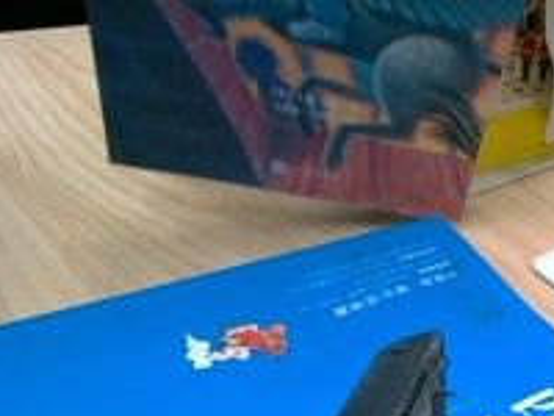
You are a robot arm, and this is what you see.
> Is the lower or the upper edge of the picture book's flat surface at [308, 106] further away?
The lower edge.
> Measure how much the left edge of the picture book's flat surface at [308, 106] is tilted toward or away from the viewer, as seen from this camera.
2 deg toward the viewer.
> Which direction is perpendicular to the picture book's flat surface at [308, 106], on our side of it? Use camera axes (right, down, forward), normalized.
(-0.01, 0.41, -0.91)
